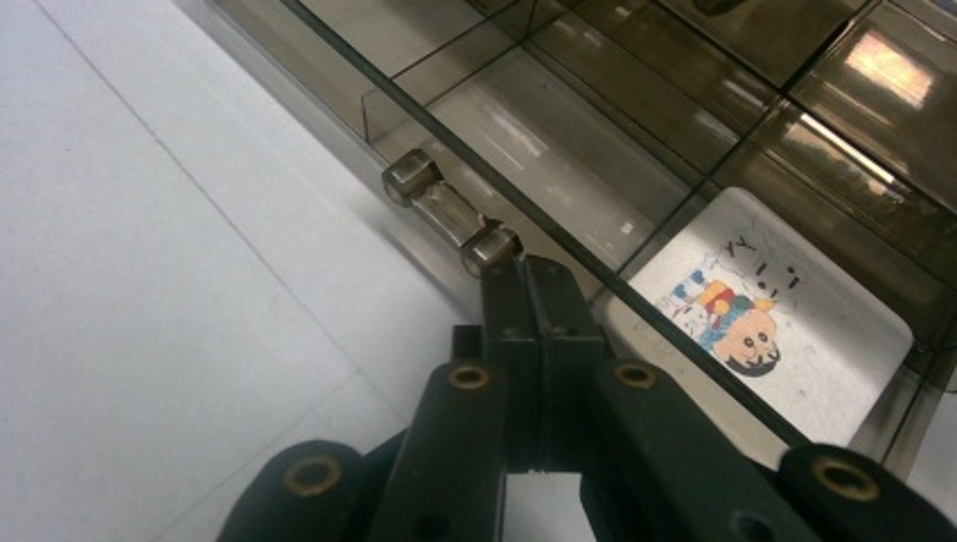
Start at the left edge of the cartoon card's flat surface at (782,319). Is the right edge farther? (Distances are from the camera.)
yes
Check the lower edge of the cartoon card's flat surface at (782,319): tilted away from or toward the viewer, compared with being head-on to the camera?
toward the viewer
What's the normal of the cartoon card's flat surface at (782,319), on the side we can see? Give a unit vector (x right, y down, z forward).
x=0.13, y=-0.41, z=-0.90
